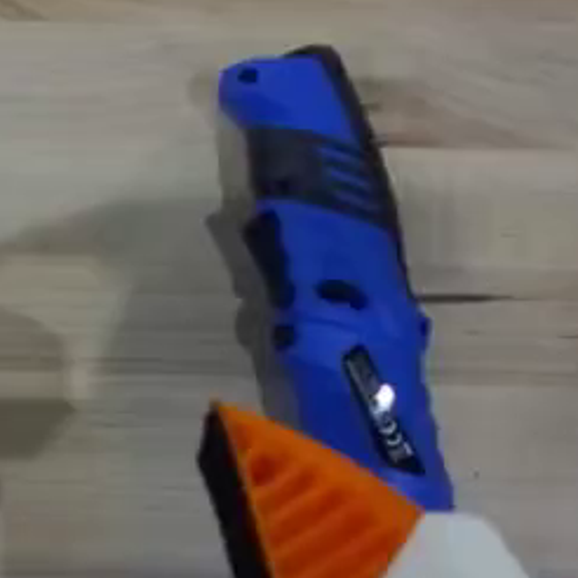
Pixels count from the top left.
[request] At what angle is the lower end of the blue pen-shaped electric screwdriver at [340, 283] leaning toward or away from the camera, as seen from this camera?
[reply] 1° toward.
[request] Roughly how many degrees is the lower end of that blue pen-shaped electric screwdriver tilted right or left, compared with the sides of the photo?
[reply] 14° right.
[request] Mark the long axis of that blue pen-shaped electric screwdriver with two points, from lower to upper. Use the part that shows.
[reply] [397, 517] and [281, 46]
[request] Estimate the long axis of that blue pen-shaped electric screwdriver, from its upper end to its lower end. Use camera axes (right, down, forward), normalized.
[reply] x=0.24, y=0.97, z=-0.02
